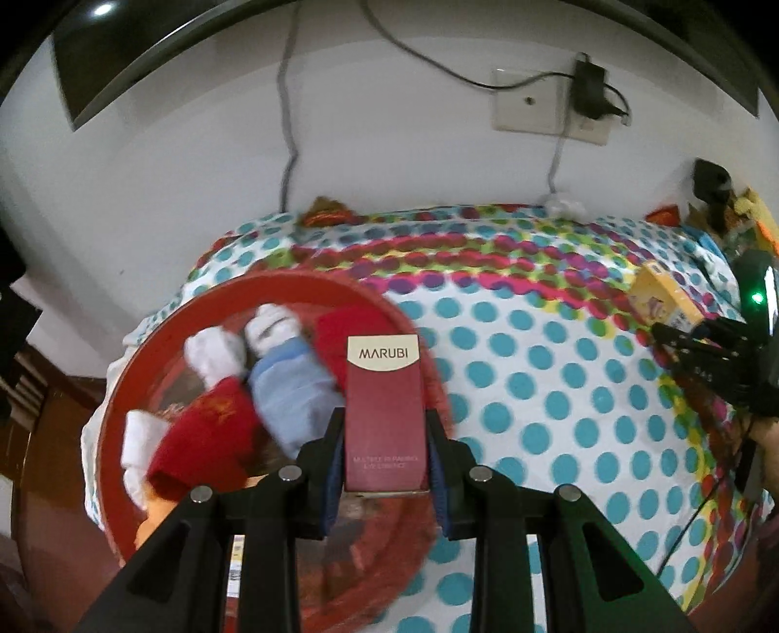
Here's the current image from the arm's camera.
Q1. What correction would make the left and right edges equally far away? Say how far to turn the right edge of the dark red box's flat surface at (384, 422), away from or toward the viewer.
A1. turn it away from the viewer by 2°

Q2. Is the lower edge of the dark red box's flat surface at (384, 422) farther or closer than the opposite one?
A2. closer

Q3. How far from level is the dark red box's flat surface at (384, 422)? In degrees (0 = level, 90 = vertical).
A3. 9°

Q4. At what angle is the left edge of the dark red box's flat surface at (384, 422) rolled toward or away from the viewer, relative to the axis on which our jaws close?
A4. away from the viewer by 3°

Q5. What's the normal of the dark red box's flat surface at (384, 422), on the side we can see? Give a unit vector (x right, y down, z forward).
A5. (-0.02, -0.55, -0.83)

